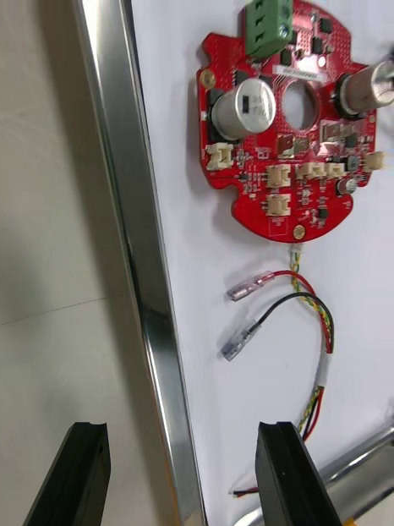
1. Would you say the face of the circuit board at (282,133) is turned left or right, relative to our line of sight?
Right
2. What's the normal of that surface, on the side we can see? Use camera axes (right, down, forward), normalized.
(0.43, 0.12, -0.90)
